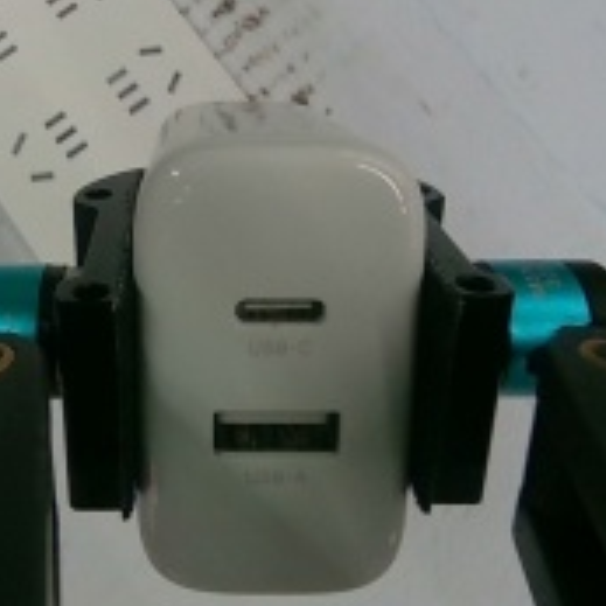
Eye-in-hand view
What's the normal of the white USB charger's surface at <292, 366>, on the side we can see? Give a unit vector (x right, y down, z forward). (0.16, 0.34, -0.93)
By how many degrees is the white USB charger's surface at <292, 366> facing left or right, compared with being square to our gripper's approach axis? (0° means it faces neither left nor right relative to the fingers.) left by 1 degree
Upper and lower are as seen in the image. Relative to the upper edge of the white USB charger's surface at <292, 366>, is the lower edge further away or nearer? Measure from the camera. further away
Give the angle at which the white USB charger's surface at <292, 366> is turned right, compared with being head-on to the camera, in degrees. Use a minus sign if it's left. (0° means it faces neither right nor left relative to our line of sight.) 9
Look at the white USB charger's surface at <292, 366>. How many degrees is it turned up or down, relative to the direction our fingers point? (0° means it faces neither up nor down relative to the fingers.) up by 6 degrees
